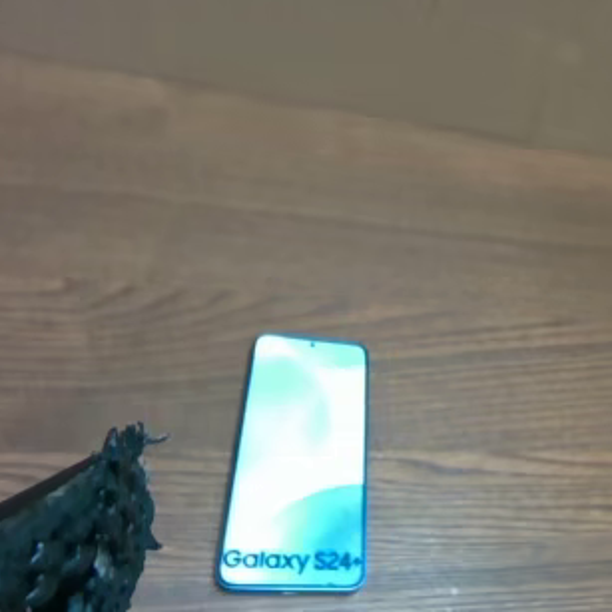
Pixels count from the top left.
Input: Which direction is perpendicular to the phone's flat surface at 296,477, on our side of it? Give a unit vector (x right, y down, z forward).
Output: [0.12, -0.64, -0.76]
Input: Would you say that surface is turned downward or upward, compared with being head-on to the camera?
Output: Up
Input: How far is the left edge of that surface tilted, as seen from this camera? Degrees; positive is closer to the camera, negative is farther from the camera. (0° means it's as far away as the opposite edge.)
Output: 6
